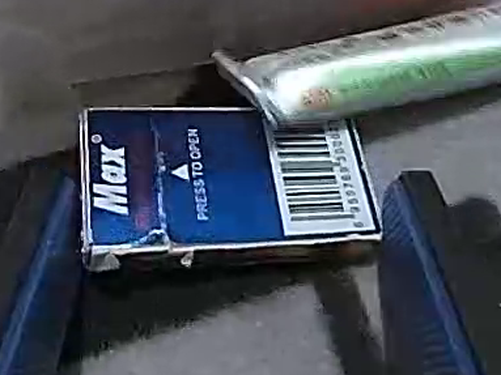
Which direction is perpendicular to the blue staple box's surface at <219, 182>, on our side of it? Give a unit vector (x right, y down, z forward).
x=0.17, y=-0.44, z=-0.88
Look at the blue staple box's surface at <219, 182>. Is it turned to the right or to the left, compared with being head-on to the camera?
to the right
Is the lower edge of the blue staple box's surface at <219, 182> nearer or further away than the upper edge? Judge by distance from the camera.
nearer
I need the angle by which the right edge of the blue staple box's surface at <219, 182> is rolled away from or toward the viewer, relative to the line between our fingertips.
8° away from the viewer
